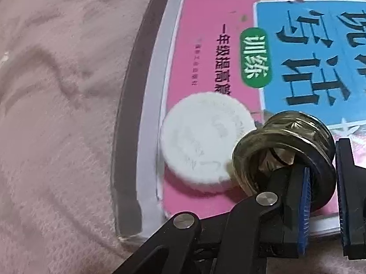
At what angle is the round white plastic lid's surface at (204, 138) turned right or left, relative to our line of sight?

11 degrees left.

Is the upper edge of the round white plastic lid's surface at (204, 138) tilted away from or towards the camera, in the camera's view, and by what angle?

22 degrees away.

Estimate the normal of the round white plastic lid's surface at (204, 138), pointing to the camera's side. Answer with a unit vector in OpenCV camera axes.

[-0.24, -0.38, -0.89]

